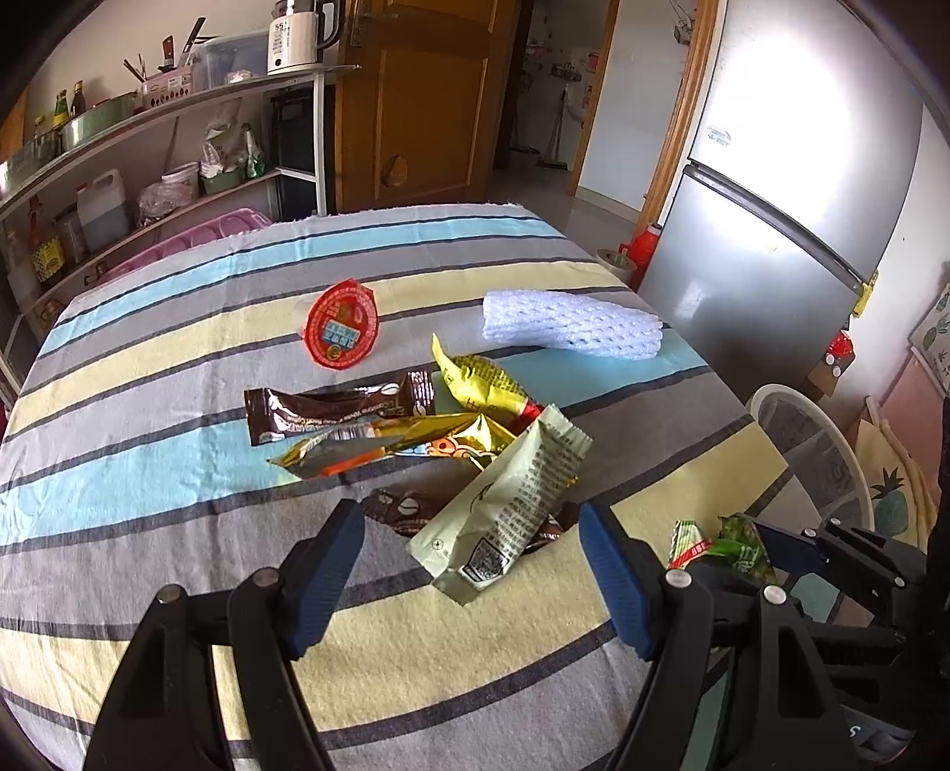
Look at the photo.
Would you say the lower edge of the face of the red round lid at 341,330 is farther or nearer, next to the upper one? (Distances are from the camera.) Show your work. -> Normal (right, down, forward): [0.76, 0.37, -0.53]
Result: farther
